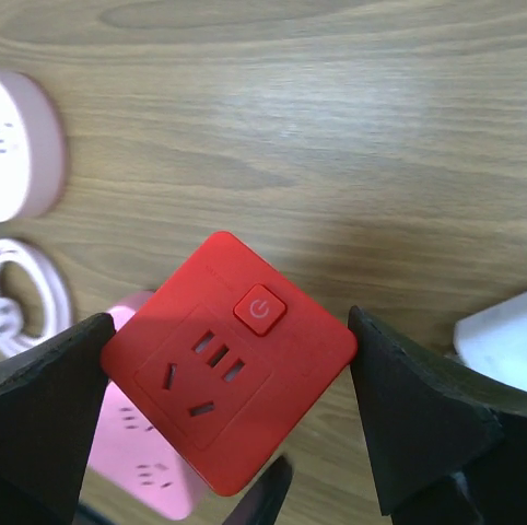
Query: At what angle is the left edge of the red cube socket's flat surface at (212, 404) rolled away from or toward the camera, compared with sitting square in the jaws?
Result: 9° away
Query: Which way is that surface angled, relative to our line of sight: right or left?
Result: left
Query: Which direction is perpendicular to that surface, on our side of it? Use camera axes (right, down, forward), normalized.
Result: [-0.12, -0.36, -0.93]
